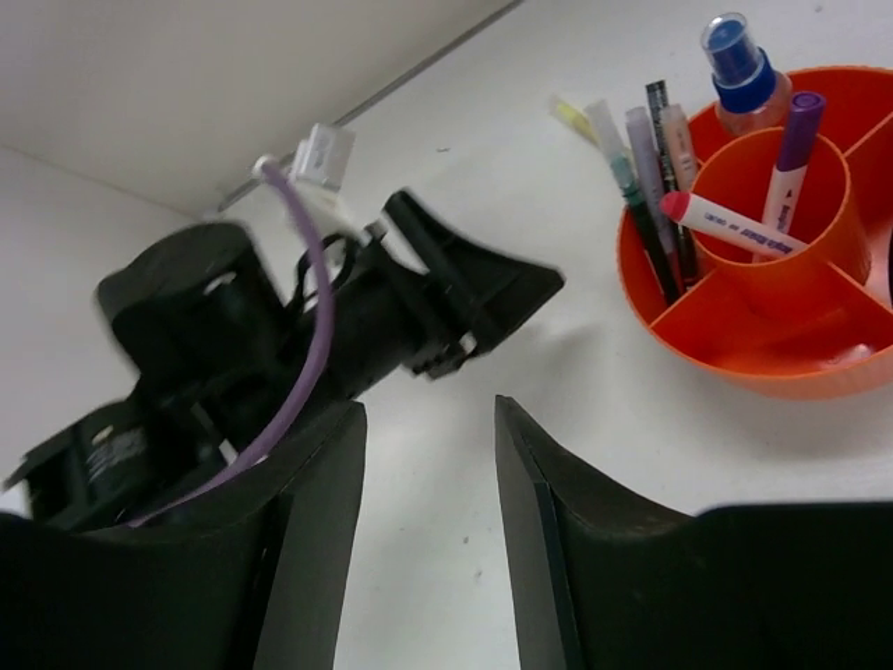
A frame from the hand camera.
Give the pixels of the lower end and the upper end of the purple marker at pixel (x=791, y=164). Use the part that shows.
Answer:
(x=772, y=230) and (x=813, y=92)
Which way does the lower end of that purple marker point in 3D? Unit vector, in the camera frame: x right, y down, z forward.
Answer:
[0.26, 0.55, 0.80]
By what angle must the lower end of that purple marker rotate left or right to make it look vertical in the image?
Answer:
turn it 17 deg right
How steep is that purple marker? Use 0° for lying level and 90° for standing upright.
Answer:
61 deg
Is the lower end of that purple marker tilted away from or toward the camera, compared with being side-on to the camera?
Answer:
away from the camera
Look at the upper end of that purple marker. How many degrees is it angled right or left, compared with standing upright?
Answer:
26 deg right
